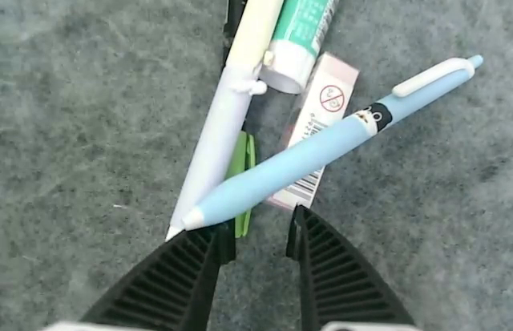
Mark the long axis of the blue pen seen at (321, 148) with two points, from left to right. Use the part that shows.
(183, 227) and (481, 56)
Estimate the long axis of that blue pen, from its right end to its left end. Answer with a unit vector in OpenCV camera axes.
[-0.84, 0.47, -0.27]
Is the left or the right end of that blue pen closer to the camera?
The left end
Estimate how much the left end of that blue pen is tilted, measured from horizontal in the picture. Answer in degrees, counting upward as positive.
-30
